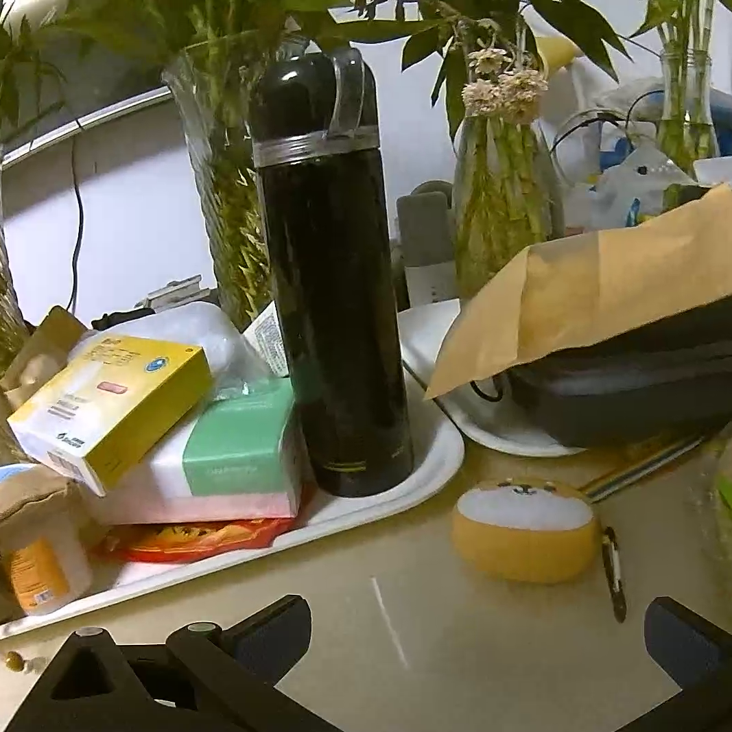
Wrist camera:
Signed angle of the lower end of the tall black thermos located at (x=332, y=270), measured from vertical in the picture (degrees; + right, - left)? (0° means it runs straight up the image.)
7
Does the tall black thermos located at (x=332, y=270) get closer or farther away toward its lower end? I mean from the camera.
farther away
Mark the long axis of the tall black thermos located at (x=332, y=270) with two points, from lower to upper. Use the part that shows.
(x=368, y=496) and (x=315, y=46)
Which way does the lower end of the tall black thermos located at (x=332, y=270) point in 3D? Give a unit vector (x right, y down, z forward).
(0.13, 0.91, 0.40)
